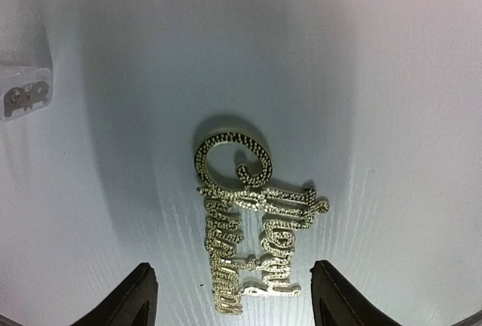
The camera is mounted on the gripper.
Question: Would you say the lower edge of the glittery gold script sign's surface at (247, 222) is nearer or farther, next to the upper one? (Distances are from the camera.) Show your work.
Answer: Normal (right, down, forward): [-0.01, 0.37, -0.93]
Result: farther

